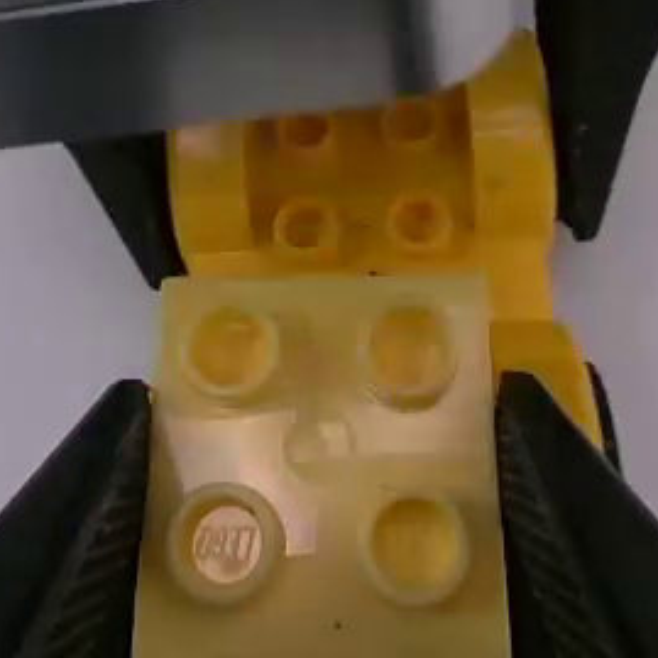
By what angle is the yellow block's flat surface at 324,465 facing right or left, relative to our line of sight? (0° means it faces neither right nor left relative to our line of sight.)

1° left

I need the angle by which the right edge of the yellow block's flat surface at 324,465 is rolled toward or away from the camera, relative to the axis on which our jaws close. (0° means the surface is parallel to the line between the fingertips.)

1° toward

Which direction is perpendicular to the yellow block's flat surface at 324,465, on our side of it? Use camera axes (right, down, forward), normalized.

[-0.02, -0.24, -0.97]

